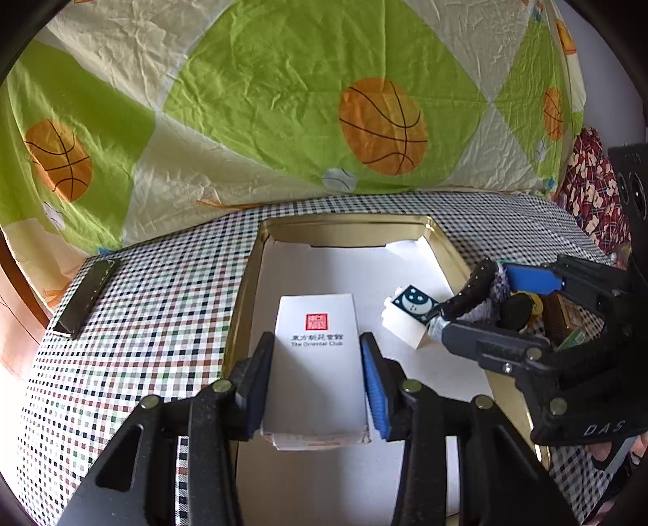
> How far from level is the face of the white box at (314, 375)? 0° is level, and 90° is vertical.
3°
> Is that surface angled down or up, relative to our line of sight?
Up
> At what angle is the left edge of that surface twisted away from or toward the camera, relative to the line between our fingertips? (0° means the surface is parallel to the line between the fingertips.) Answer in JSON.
{"direction": "away", "degrees": 3}
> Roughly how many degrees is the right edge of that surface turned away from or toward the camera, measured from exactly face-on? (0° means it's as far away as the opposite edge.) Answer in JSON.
{"direction": "toward", "degrees": 3}
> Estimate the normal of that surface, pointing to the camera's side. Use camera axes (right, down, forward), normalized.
(-0.02, -0.80, -0.60)
